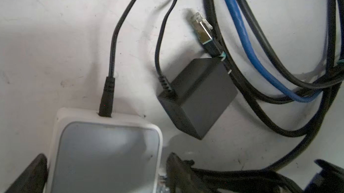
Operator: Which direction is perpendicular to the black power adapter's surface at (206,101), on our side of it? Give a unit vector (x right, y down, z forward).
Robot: [0.62, 0.15, -0.77]
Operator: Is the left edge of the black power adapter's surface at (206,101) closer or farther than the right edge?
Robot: closer
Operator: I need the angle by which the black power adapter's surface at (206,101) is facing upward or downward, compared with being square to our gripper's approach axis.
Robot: up by 26°
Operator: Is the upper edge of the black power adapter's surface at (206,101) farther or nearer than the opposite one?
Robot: nearer
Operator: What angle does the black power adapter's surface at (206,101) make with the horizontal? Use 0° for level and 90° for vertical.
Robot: 2°
